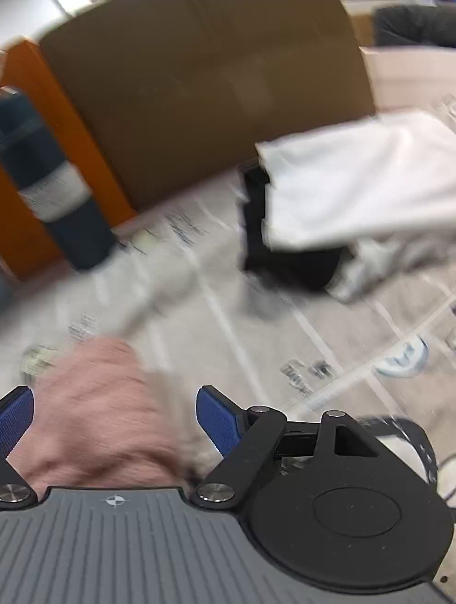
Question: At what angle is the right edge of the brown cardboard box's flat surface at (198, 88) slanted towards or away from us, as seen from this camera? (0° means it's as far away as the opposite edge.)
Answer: 13 deg away from us

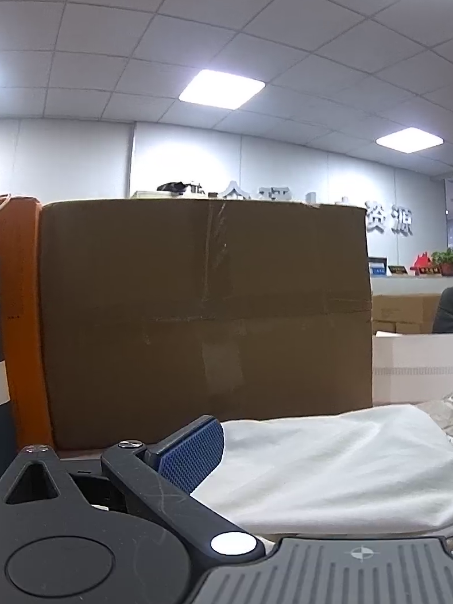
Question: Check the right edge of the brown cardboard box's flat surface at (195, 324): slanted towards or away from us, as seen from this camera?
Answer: away from us

